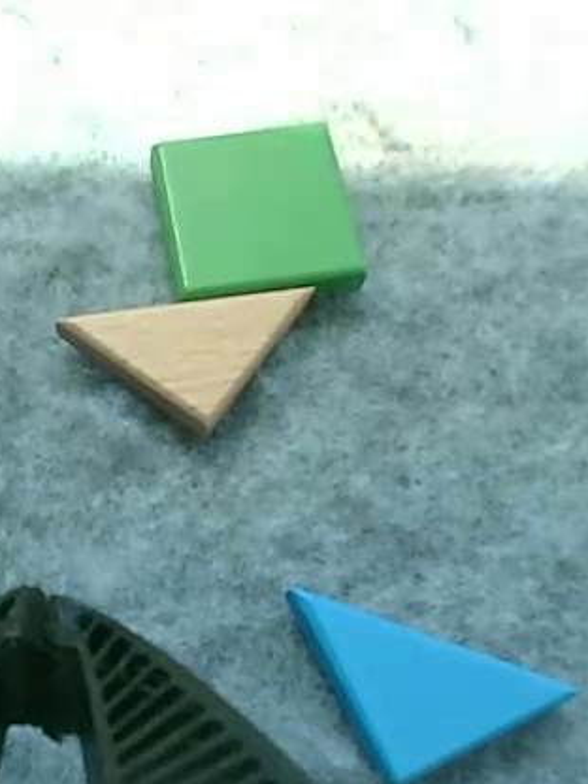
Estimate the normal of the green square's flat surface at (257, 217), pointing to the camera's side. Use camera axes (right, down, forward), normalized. (0.18, -0.36, -0.92)
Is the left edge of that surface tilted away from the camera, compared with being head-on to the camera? no
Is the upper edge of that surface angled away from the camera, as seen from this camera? yes
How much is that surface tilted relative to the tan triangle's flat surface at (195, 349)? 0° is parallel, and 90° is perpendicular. 1°
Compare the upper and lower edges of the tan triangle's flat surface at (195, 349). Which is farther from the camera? the upper edge
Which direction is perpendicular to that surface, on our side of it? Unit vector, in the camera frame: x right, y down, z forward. (0.20, -0.36, -0.91)
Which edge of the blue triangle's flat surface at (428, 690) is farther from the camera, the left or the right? the right edge
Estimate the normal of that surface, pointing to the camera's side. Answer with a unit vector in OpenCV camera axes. (0.19, -0.37, -0.91)
